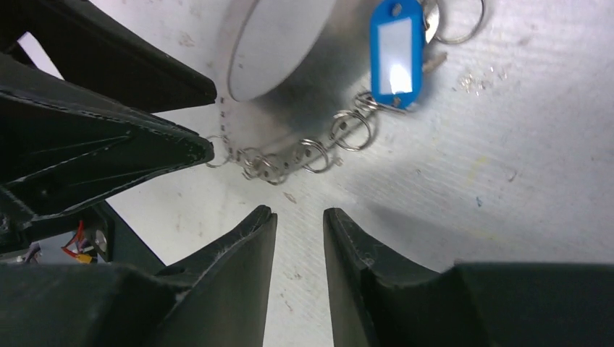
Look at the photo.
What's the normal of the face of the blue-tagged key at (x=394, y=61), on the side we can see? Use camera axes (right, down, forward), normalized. (-0.52, 0.18, -0.84)
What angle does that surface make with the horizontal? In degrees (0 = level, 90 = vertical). 6°
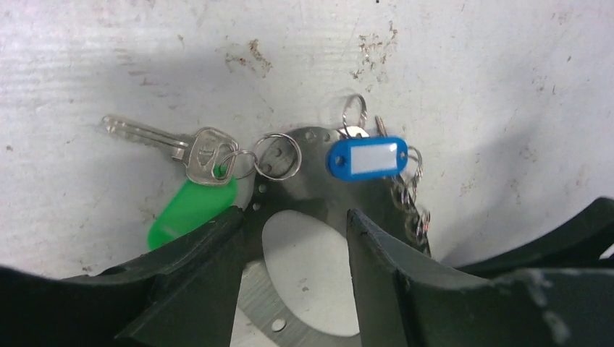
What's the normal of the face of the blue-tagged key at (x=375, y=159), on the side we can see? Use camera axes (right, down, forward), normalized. (0.47, 0.27, -0.84)
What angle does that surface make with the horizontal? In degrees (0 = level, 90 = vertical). 3°
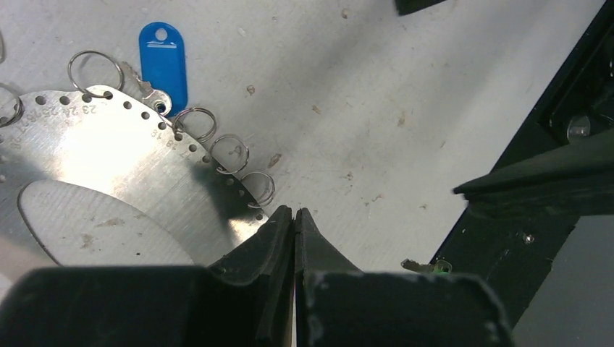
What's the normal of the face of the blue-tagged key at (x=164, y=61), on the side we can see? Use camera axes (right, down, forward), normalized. (0.35, 0.16, -0.92)
